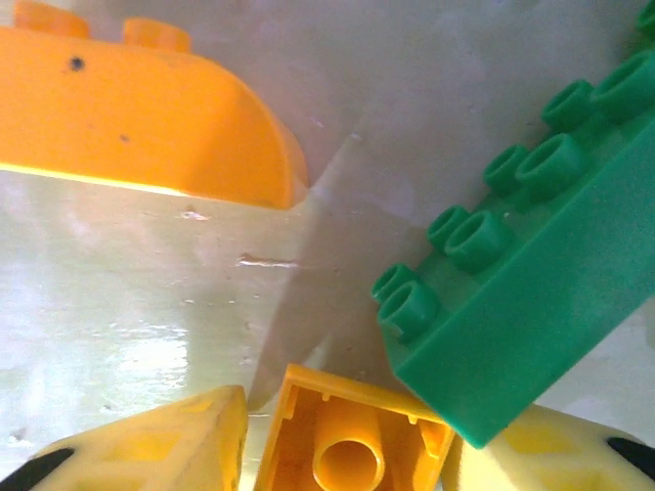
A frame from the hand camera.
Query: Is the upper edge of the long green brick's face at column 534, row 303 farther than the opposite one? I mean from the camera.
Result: No.
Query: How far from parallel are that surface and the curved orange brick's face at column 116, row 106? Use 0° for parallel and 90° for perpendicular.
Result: 2 deg.
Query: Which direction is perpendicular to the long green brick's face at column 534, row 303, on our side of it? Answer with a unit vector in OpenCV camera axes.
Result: (-0.02, 0.16, -0.99)
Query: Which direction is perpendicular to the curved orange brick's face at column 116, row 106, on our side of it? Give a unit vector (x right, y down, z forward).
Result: (-0.03, 0.12, -0.99)
